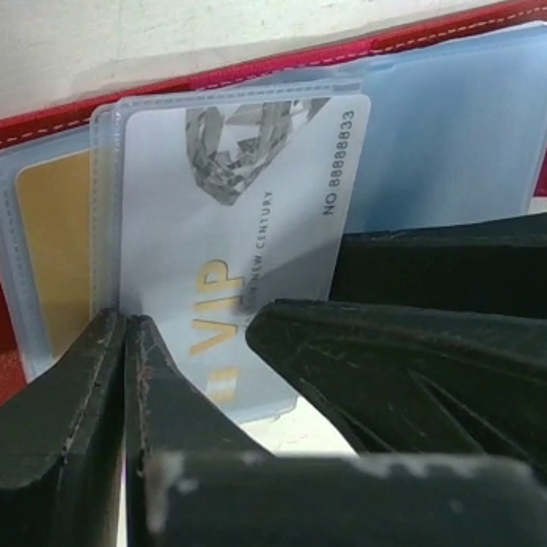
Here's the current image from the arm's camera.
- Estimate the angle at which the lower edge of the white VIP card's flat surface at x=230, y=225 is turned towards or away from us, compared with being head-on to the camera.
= Away from us by 30 degrees
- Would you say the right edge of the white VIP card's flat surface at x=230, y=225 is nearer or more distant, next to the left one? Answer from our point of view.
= More distant
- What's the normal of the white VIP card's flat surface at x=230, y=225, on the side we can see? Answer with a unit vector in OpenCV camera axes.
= (0.44, 0.52, -0.73)
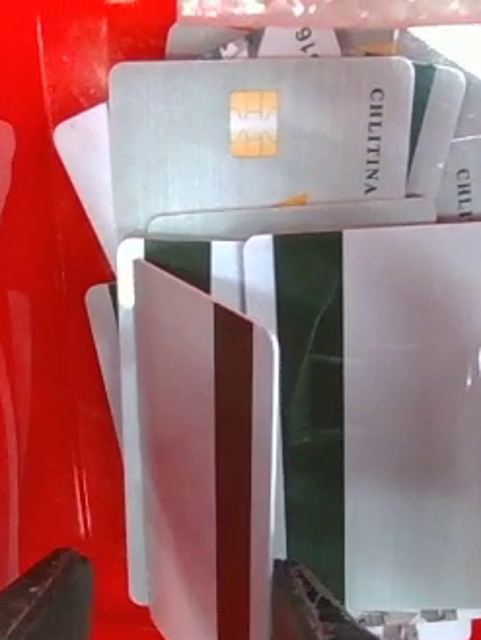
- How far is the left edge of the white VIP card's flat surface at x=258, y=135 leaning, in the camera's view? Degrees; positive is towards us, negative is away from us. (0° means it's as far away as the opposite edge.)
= -3
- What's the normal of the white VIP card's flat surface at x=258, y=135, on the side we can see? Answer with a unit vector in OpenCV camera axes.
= (-0.06, 0.23, -0.97)
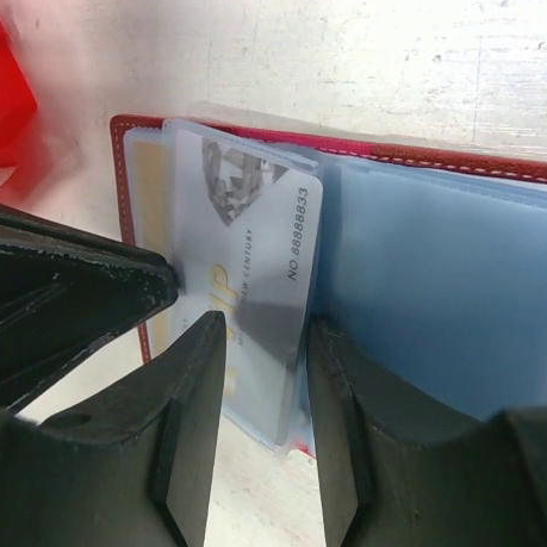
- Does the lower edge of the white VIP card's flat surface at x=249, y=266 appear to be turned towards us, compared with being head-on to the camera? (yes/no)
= No
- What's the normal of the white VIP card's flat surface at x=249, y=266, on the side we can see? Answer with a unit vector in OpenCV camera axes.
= (-0.63, 0.30, -0.71)
